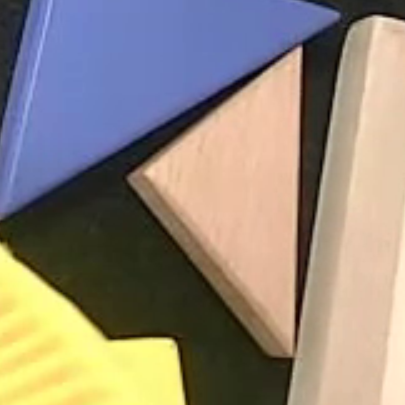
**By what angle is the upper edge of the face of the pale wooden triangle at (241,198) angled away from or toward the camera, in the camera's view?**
Away by 6°

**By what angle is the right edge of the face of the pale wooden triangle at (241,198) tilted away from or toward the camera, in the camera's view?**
Away by 30°

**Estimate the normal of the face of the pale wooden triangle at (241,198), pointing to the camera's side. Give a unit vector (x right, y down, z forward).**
(0.47, -0.08, -0.88)

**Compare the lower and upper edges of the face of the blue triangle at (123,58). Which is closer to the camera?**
Lower

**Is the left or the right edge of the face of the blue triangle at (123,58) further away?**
Right

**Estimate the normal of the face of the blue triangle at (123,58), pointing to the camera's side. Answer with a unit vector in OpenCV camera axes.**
(0.45, -0.07, -0.89)

